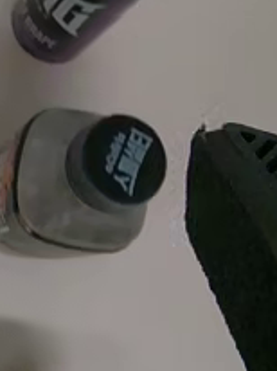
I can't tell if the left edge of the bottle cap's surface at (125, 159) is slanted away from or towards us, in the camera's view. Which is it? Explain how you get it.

Normal (right, down, forward): x=0.41, y=-0.18, z=-0.90
Result: Towards us

